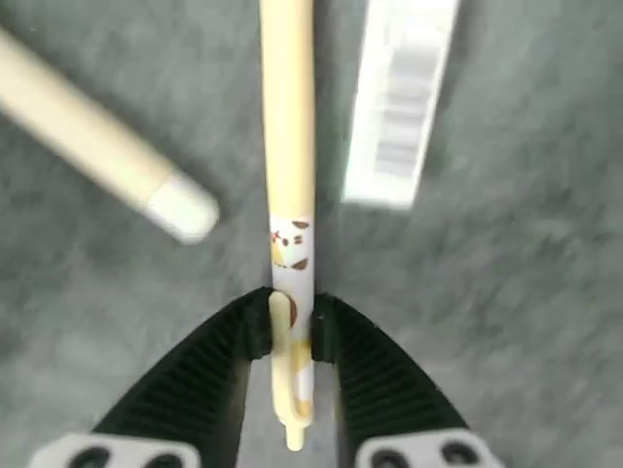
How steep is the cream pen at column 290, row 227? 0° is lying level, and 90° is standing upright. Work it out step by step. Ends: upper column 285, row 0; lower column 296, row 451
Axis, lower to upper (right, down, forward): (0.00, -0.91, -0.41)
Up: (-0.02, 0.42, -0.91)
Result: 1°
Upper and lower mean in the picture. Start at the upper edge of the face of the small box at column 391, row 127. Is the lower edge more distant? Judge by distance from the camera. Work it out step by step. Normal (right, down, forward): (0.10, 0.38, -0.92)
Result: yes
